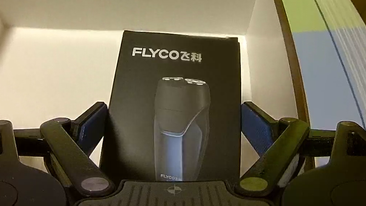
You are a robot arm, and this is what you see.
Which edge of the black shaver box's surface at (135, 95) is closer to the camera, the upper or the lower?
lower
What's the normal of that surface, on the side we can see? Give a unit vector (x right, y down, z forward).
(-0.04, -0.23, -0.97)
